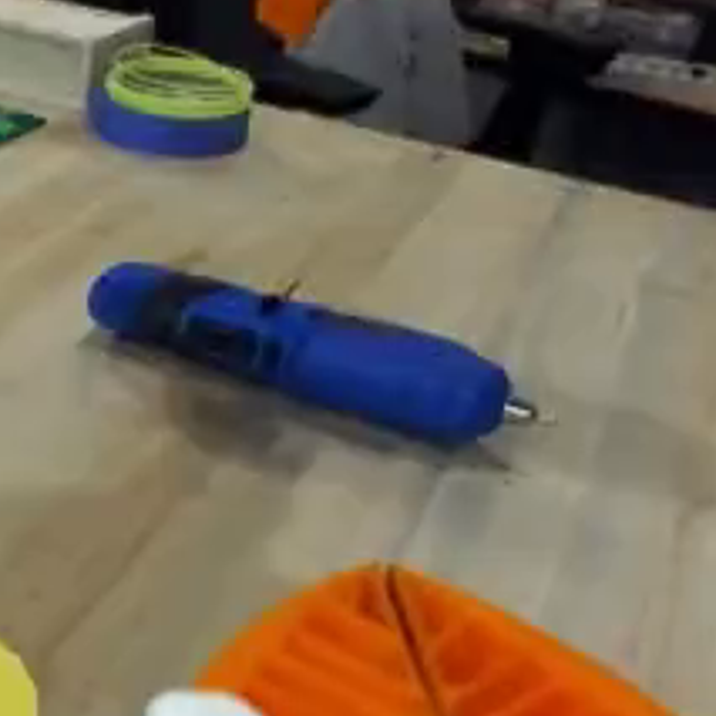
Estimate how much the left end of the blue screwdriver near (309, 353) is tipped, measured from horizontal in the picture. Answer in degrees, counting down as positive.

-17

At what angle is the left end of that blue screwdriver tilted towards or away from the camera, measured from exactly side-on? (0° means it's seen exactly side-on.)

15° away

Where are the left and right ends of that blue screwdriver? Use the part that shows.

(91, 284) and (537, 424)

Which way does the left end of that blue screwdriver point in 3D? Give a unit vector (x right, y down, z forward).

(-0.93, -0.31, 0.21)

